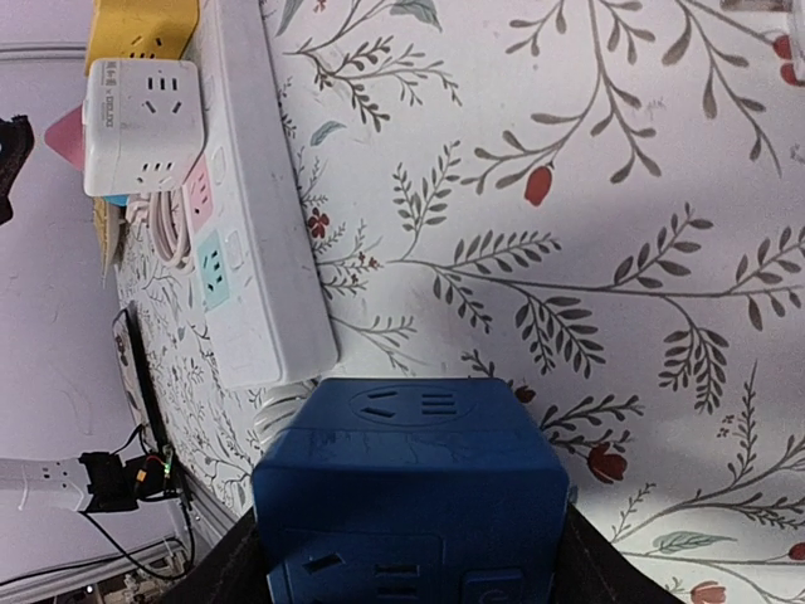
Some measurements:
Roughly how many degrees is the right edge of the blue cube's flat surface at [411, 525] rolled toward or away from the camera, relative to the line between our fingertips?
2 degrees toward
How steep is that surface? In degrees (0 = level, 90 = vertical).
43 degrees
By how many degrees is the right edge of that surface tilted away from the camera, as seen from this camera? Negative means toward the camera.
-1
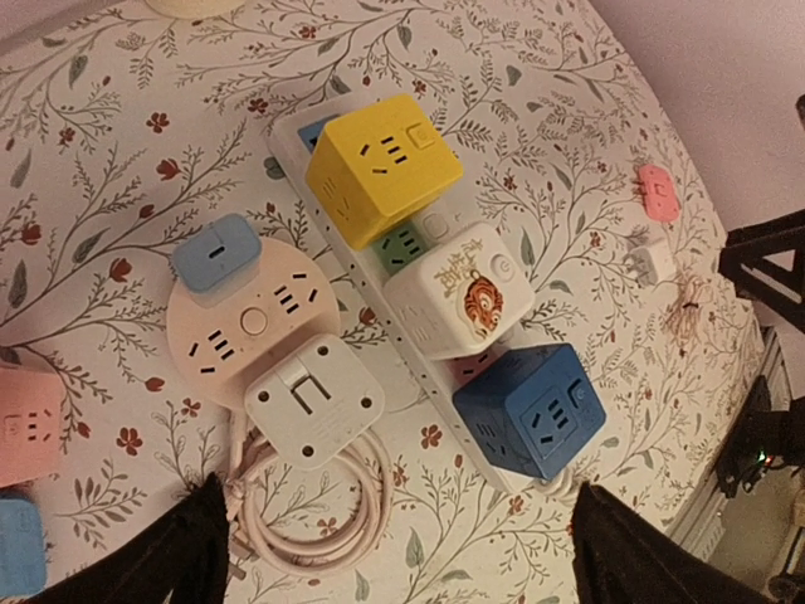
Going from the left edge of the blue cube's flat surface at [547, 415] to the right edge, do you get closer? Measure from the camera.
No
